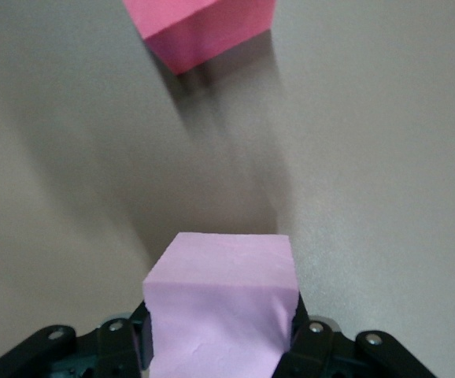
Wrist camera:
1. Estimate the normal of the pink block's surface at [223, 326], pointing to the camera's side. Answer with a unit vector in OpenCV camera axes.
x=-0.12, y=0.18, z=-0.98
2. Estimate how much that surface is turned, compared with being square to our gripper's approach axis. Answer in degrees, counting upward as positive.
-6
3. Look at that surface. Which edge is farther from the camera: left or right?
the left edge
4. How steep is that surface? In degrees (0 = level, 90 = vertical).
4°
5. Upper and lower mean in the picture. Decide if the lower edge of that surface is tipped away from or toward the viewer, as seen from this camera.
away from the viewer
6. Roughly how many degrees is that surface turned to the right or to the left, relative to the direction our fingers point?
to the left by 4°
